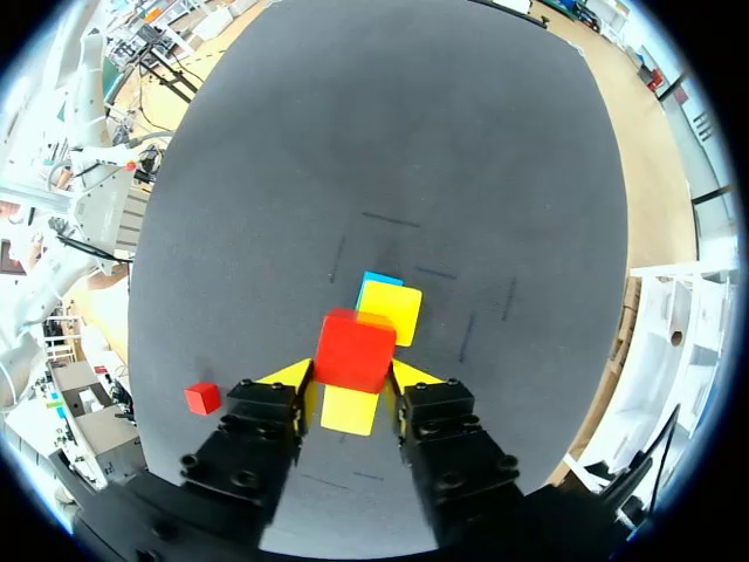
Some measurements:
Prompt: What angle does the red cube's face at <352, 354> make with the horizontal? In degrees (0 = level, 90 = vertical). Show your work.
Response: Normal (right, down, forward): [0.05, 0.00, -1.00]
Up: [-0.10, -0.01, -0.99]
Result: 9°

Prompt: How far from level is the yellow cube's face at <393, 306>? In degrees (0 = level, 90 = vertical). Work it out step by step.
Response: Normal (right, down, forward): [-0.09, 0.02, -1.00]
Up: [-0.10, -0.01, -0.99]
Result: 2°

